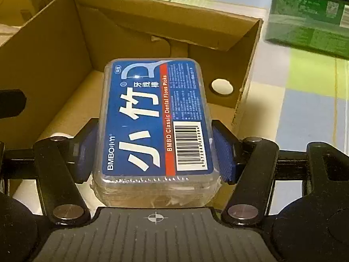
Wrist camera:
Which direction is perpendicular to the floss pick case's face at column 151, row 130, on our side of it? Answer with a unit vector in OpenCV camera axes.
[0.06, -0.57, -0.82]

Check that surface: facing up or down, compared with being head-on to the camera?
Up

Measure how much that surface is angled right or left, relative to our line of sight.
Right by 1°

